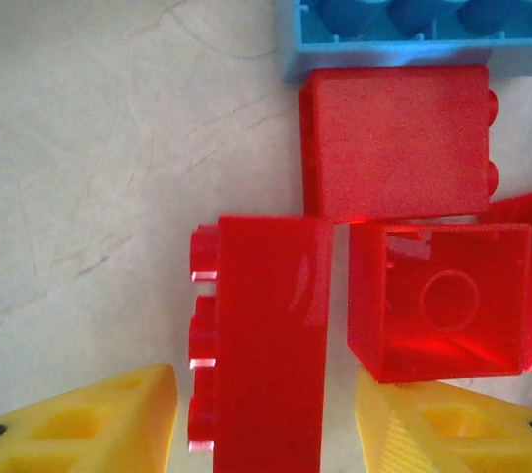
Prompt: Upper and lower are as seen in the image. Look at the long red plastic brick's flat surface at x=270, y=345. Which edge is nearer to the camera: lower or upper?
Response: the upper edge

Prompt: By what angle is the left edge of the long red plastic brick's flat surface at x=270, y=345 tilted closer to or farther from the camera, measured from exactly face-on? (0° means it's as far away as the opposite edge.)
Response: 6° closer to the camera

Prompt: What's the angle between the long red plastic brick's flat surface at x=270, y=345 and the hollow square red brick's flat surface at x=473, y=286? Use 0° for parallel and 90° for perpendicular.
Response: 7°

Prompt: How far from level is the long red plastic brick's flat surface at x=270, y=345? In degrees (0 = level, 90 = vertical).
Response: 2°

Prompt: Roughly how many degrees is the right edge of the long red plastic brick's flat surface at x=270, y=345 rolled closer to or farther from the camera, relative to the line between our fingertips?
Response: 4° farther from the camera

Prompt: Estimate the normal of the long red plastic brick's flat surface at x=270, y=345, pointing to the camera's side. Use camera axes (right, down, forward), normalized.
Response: x=0.08, y=0.11, z=-0.99

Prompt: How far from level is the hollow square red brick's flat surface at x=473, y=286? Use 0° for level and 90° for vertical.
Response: 7°

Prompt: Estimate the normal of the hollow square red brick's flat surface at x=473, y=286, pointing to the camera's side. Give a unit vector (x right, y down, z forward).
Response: x=0.01, y=0.02, z=-1.00

